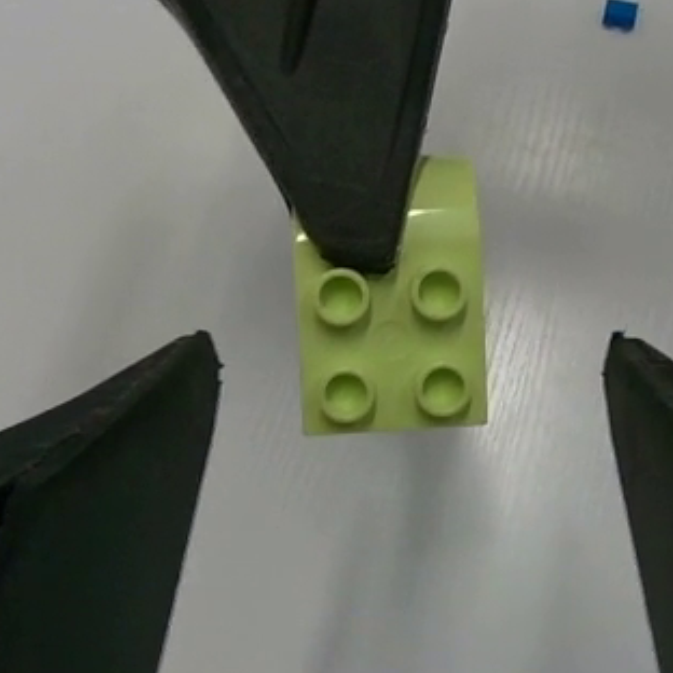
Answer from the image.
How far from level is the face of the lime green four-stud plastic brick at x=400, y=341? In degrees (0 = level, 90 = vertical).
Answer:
19 degrees
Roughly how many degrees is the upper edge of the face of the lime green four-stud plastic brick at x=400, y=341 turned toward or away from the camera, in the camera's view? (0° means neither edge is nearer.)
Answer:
Toward by 5 degrees
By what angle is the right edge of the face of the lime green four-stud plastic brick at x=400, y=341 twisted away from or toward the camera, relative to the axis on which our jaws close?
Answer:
Away by 1 degree
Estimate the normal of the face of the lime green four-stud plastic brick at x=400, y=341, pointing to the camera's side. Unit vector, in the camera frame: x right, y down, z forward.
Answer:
[-0.11, 0.07, -0.99]
